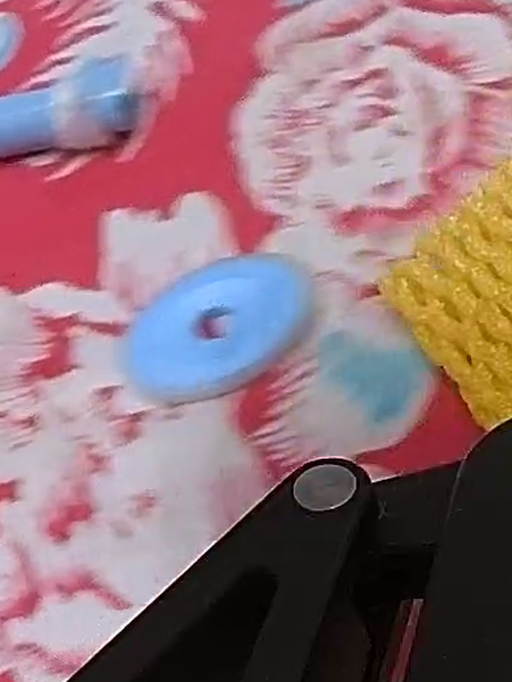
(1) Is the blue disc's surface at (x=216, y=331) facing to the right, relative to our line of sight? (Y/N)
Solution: N
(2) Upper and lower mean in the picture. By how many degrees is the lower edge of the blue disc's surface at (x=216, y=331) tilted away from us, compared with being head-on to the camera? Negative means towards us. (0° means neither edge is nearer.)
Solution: -20
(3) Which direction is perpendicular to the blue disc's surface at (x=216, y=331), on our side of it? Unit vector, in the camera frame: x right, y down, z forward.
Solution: (-0.21, -0.32, -0.92)
